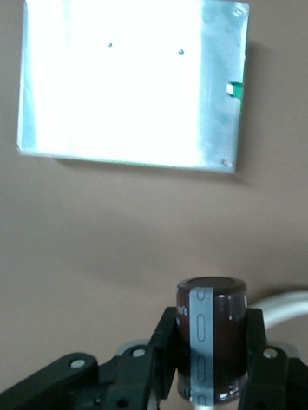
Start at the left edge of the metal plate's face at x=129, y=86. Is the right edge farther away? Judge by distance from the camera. nope
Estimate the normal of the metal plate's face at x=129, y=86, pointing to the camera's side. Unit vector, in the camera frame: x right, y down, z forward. [-0.22, 0.06, -0.97]
